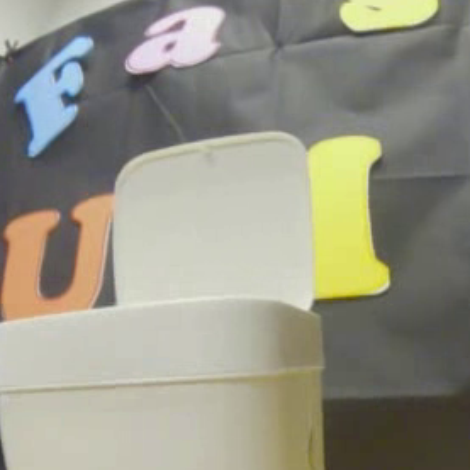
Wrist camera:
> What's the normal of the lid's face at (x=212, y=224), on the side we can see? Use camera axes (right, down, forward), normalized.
[-0.33, -0.19, -0.93]
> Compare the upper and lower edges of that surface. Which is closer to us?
lower
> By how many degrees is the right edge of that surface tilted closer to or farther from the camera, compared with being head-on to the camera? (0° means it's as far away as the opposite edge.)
closer by 22°
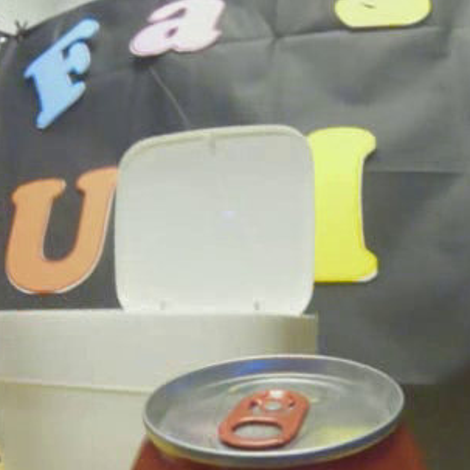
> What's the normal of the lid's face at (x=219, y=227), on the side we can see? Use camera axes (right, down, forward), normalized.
[-0.31, -0.13, -0.94]
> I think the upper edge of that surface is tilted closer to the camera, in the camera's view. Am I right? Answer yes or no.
no
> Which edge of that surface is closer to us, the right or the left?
right
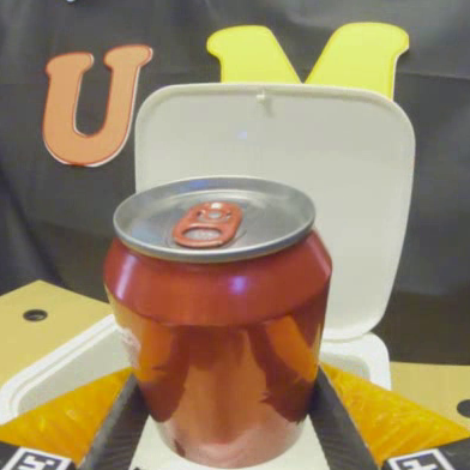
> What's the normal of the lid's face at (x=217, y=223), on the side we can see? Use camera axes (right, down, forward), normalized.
[-0.04, -0.84, -0.55]
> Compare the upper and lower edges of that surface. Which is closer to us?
lower
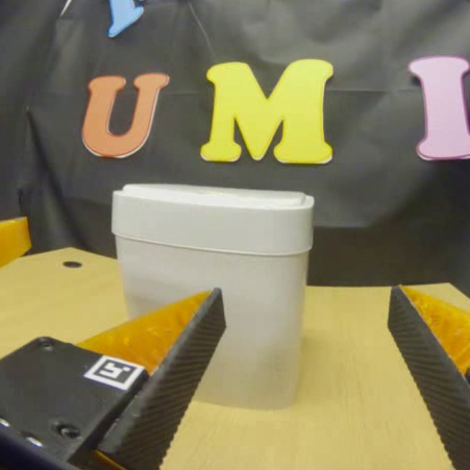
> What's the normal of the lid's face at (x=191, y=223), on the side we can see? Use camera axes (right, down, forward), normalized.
[-0.24, 0.23, -0.94]
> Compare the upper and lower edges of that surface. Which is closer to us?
upper
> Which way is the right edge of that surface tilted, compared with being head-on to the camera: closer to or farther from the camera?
closer
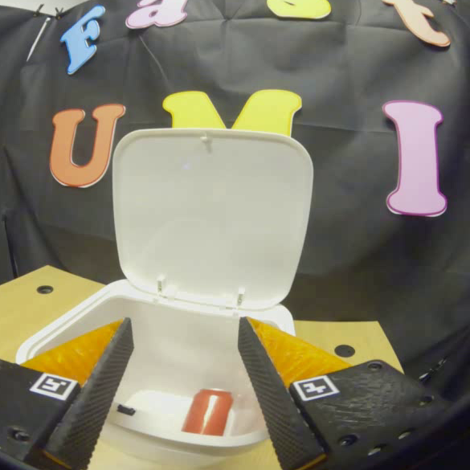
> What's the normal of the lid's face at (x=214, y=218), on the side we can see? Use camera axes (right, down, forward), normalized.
[-0.12, 0.35, -0.93]
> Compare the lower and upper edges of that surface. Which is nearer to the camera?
upper
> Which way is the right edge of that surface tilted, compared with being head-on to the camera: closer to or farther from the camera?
closer
